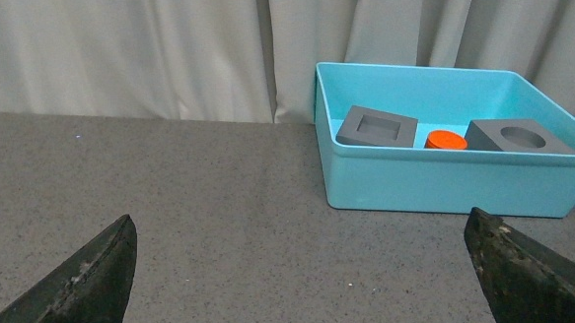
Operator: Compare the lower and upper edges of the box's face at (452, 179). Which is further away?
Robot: Lower.
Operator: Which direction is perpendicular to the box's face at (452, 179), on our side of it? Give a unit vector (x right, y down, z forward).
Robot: (0.01, 0.64, -0.77)
